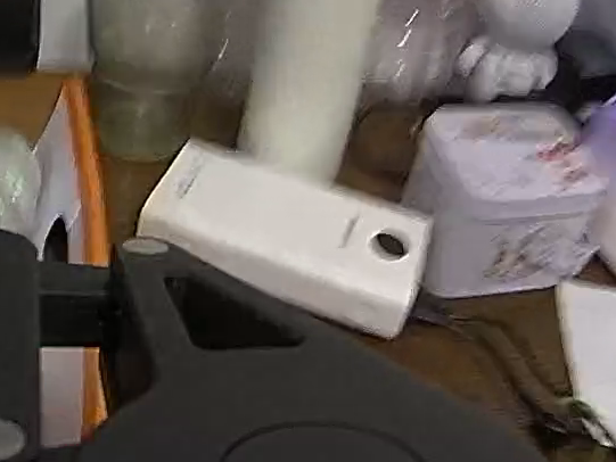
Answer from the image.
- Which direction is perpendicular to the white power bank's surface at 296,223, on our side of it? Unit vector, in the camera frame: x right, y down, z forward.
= x=0.22, y=-0.71, z=-0.67
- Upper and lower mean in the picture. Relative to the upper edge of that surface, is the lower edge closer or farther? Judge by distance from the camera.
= closer
